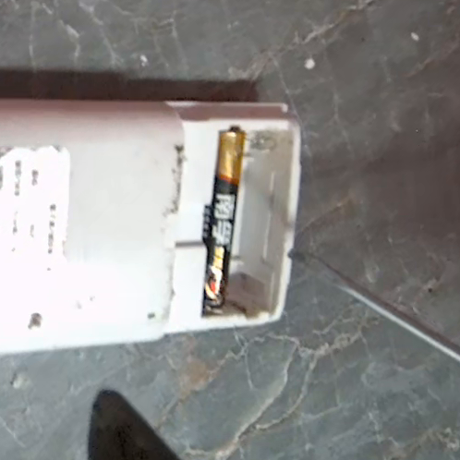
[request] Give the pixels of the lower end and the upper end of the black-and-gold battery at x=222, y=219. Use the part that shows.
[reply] x=210, y=315 and x=233, y=126
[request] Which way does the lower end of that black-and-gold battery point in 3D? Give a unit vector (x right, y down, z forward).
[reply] [-0.16, 0.96, 0.24]
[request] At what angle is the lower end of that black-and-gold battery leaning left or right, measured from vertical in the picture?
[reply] Left by 7 degrees.
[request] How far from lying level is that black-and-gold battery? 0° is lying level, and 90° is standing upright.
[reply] 0 degrees.
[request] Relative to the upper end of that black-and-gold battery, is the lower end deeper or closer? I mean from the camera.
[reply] Deeper.
